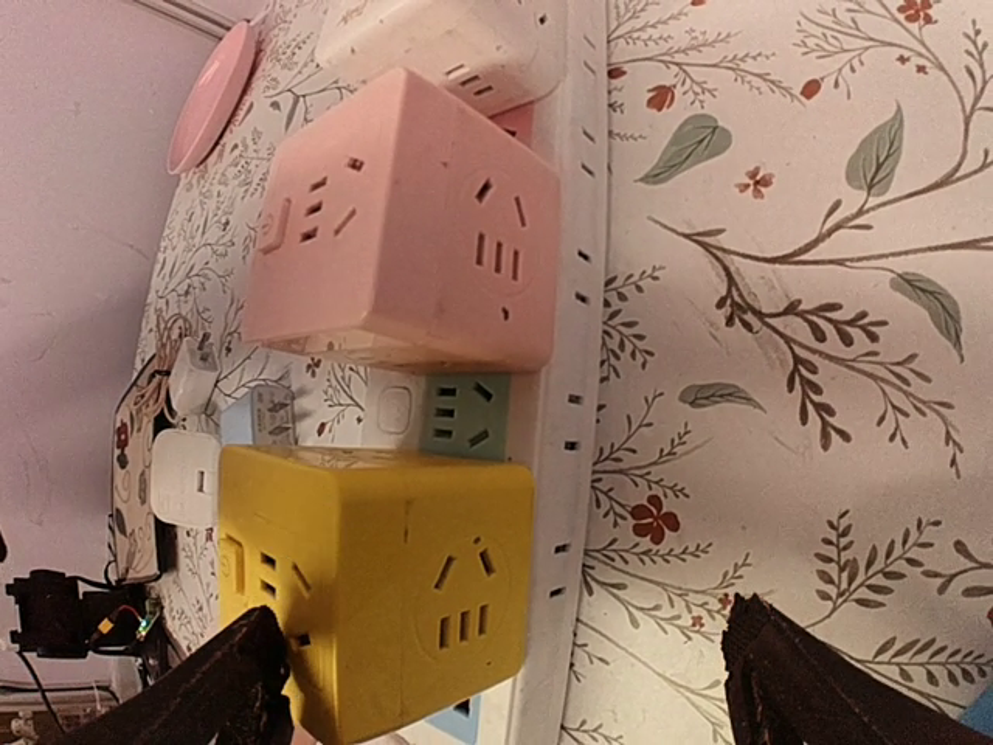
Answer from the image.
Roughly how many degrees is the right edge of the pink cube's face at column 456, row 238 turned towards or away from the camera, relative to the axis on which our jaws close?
Away by 51 degrees
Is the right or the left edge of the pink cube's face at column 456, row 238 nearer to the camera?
Left
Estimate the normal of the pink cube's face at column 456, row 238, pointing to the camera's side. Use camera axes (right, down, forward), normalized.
[0.77, -0.02, -0.64]
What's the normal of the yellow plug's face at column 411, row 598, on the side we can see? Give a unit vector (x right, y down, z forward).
[0.77, -0.01, -0.64]
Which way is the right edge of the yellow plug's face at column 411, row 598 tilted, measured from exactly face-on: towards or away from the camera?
Away
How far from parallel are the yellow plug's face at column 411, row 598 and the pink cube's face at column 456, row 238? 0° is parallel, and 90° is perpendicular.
0 degrees
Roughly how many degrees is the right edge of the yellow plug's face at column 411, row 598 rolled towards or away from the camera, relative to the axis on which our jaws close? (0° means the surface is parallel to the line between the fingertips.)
Away by 51 degrees
